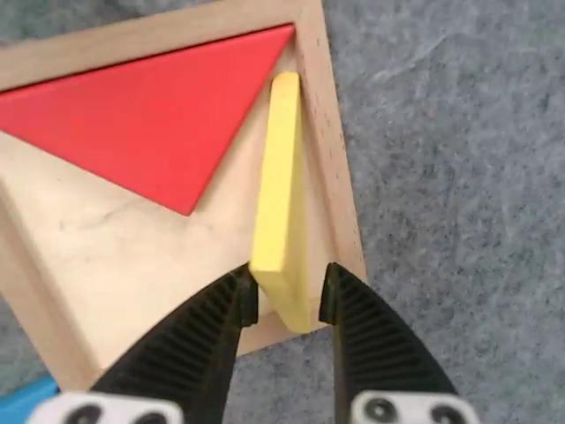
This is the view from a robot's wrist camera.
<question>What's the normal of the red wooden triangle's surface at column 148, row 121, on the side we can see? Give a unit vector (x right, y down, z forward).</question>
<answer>(0.24, 0.29, -0.93)</answer>
